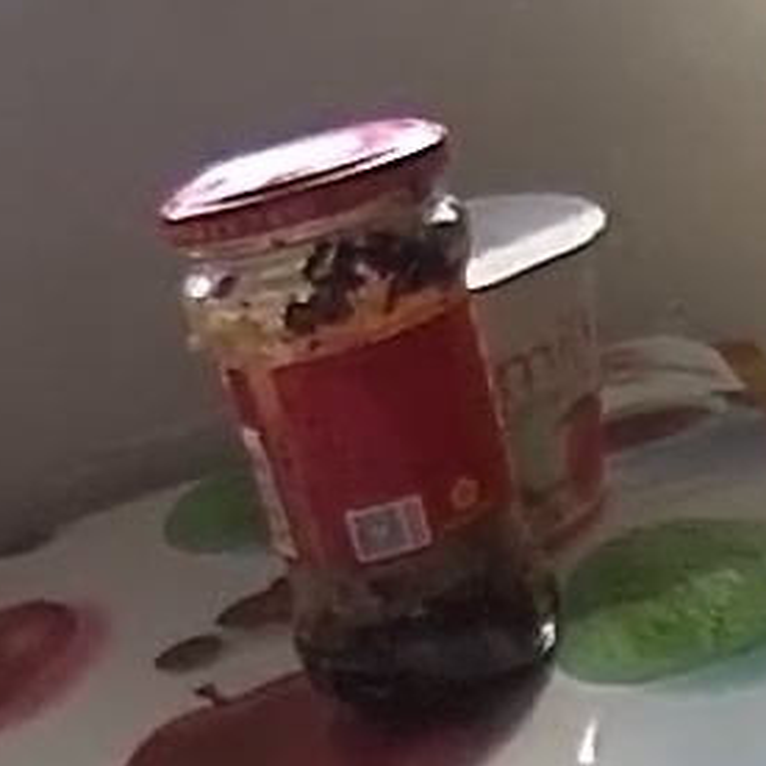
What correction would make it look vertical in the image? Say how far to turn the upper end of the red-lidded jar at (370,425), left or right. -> turn it 16° right
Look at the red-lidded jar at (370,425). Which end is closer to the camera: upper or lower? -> upper
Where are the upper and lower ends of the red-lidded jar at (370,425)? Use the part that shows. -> (292,139) and (452,713)
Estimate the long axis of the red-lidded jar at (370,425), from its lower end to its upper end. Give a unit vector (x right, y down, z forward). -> x=-0.26, y=-0.92, z=-0.28
